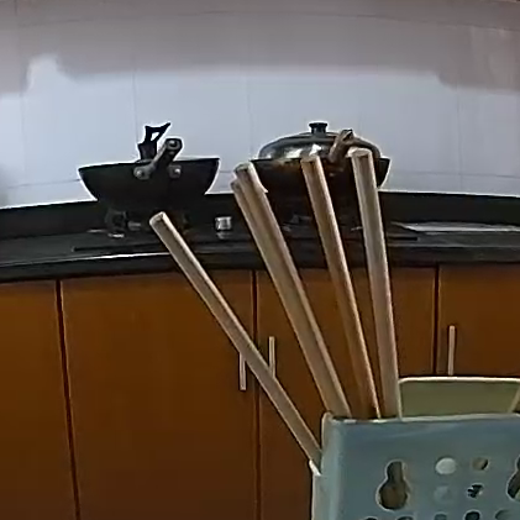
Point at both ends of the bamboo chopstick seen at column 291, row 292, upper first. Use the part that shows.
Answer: column 238, row 166 and column 340, row 419
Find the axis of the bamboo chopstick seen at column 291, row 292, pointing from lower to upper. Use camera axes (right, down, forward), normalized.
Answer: [-0.36, -0.85, -0.38]
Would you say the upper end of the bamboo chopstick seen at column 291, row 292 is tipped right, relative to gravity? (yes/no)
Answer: No
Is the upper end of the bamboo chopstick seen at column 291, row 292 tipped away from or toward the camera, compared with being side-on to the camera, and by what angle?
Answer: Toward by 26 deg
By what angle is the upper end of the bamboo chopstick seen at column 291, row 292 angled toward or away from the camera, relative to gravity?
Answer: Toward by 20 deg
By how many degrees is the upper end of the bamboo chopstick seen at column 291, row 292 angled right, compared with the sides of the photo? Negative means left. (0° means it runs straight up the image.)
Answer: -22
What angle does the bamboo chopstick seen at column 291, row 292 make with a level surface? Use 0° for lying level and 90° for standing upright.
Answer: 63 deg
